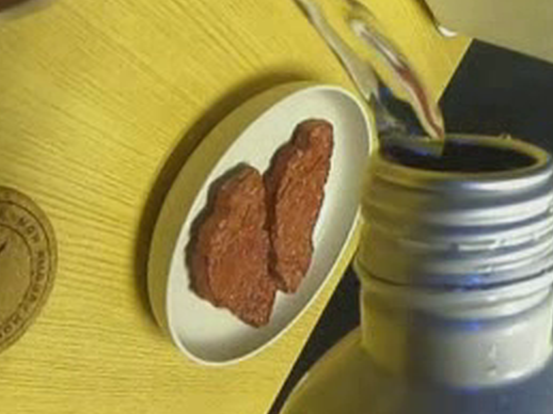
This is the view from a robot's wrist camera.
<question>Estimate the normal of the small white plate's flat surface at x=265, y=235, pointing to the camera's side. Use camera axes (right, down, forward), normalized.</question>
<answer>(0.81, 0.31, -0.50)</answer>
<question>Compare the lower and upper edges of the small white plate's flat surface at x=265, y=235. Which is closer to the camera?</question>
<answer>The upper edge</answer>
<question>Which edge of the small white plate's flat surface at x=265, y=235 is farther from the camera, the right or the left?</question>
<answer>The right edge</answer>
